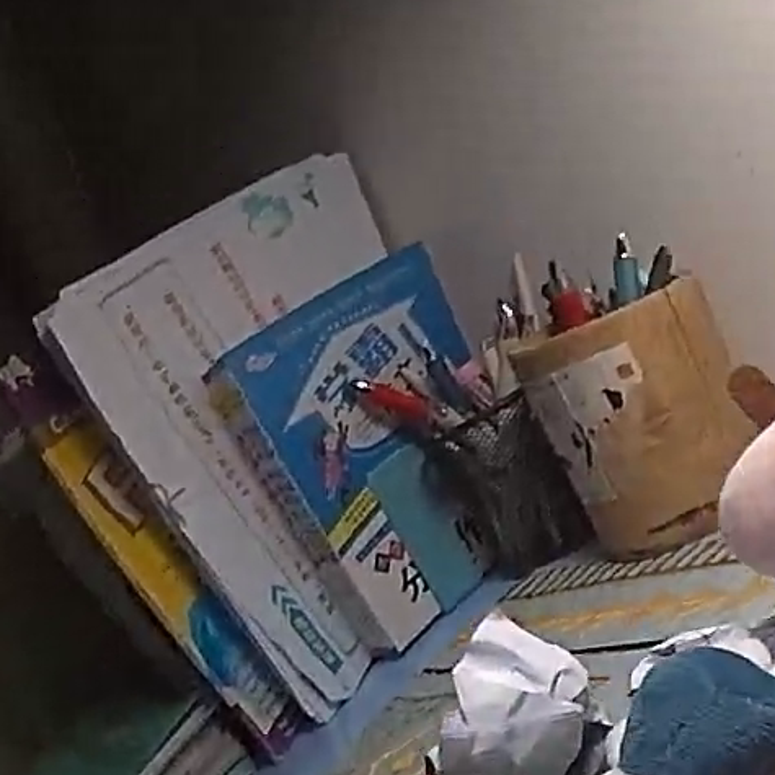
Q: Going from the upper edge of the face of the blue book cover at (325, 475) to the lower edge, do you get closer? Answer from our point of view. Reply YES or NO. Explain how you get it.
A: Normal (right, down, forward): [0.52, -0.22, -0.83]
Result: YES
